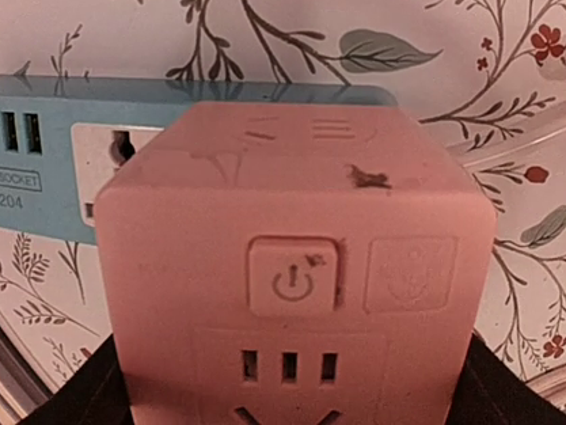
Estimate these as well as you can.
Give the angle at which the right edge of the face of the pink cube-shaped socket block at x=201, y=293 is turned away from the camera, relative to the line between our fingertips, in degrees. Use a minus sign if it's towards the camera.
-2
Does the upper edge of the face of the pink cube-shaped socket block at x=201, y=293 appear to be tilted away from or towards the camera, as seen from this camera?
Towards.
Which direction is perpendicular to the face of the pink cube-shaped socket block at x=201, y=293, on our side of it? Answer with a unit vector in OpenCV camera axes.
[-0.04, 0.40, -0.92]
